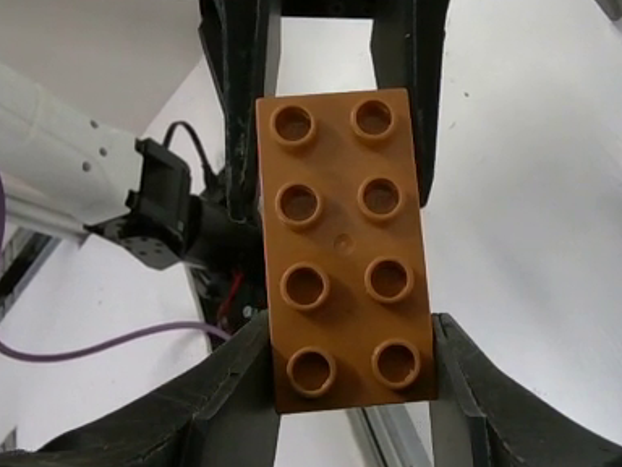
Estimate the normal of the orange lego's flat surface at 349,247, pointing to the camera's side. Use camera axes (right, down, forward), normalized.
(-0.07, -0.18, -0.98)
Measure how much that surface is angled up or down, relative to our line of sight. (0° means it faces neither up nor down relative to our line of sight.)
Up by 9°
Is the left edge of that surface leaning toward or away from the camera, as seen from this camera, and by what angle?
Away from the camera by 1°
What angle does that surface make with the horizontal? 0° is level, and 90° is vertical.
44°
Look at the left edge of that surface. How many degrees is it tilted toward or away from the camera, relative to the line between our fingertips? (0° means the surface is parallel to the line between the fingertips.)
Toward the camera by 3°
